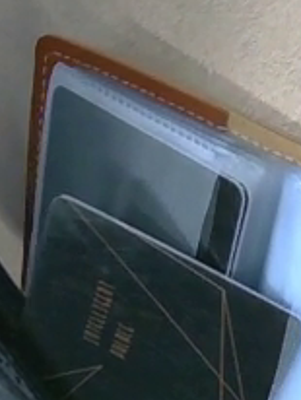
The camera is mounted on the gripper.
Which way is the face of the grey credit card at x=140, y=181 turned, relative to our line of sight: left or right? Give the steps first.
Normal (right, down, forward): x=-0.72, y=0.12, z=-0.69
Result: Left
